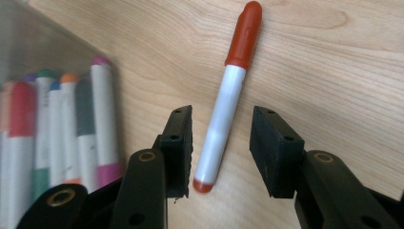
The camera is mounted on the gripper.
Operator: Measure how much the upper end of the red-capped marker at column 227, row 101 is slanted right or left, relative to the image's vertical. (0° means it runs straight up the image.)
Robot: Right by 16°
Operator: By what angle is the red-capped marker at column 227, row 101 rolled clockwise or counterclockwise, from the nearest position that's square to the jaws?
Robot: Clockwise by 17°
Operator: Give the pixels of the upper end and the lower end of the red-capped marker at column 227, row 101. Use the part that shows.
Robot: column 255, row 1 and column 200, row 192
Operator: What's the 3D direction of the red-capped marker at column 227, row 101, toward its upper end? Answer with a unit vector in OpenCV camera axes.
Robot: [0.28, -0.96, -0.01]
